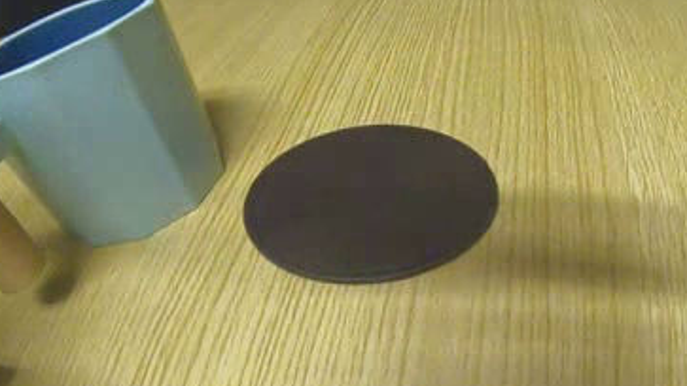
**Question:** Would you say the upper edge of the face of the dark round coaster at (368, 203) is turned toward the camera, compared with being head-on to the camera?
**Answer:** no

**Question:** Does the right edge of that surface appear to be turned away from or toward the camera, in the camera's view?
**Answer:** toward the camera

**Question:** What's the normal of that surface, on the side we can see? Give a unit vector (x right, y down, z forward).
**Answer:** x=-0.14, y=-0.74, z=-0.66

